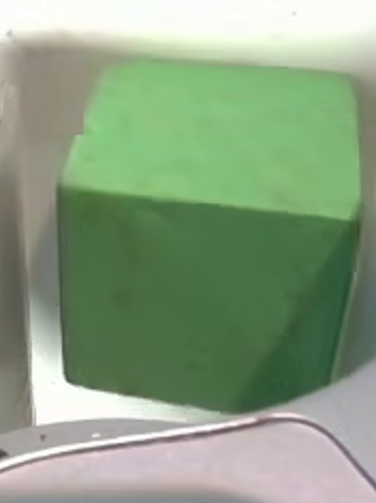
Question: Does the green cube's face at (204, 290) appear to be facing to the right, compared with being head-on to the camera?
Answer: no

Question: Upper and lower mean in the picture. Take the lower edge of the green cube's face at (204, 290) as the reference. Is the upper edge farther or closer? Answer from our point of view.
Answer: closer

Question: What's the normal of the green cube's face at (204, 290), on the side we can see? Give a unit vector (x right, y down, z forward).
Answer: (-0.13, 0.51, -0.85)

